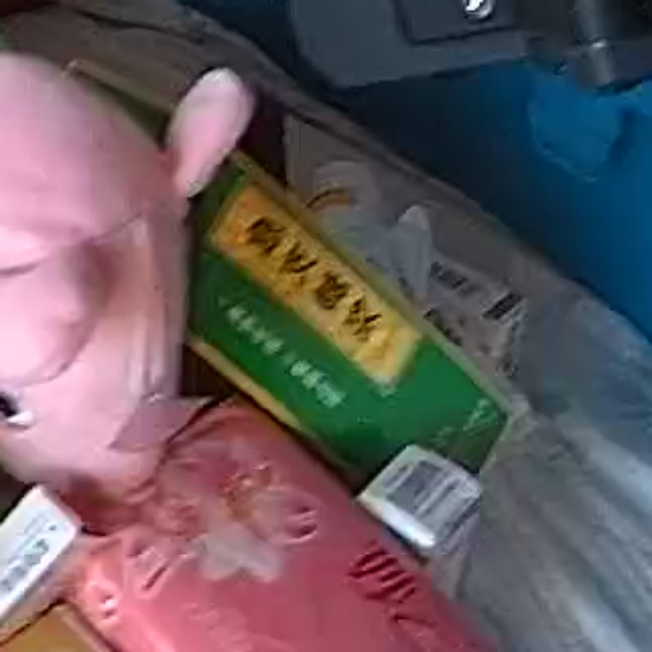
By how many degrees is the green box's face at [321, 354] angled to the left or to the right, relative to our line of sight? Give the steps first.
Normal (right, down, forward): (0.28, -0.15, -0.95)
Result: right by 16°

